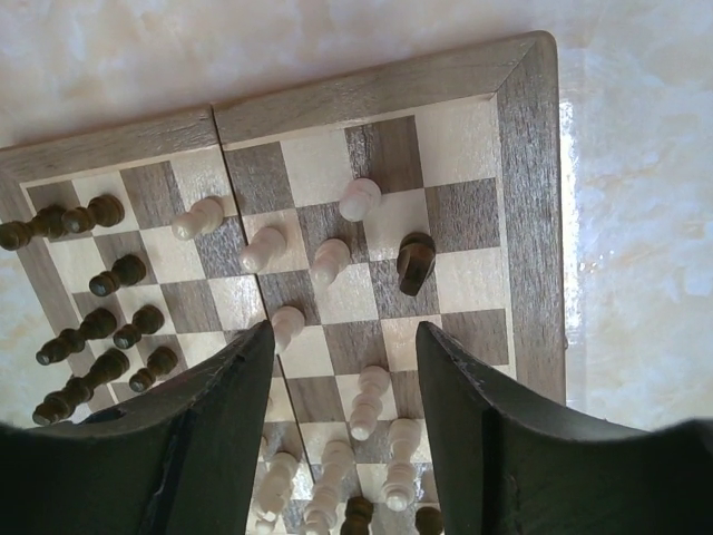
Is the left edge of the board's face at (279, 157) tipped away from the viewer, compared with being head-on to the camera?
Yes

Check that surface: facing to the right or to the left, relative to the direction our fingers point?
Left

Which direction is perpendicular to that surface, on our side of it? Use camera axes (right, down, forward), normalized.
(-0.18, 0.35, -0.92)

